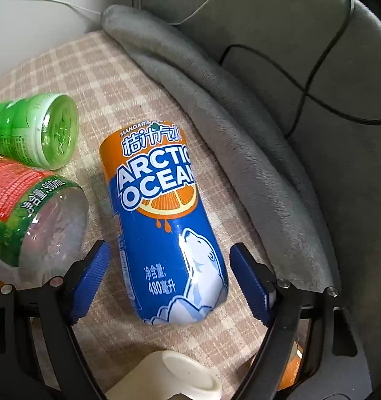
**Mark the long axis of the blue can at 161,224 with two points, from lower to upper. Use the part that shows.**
187,324 and 138,122

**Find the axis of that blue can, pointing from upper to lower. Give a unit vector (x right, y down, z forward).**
(0.27, 0.94, -0.21)

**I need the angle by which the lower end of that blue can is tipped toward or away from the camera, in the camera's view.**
10° toward the camera.

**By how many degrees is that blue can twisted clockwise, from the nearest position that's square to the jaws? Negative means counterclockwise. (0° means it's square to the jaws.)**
-16

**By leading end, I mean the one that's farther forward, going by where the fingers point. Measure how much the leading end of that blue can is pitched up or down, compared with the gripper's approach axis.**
59° up.

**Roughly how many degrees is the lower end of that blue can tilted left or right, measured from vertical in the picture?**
14° right.

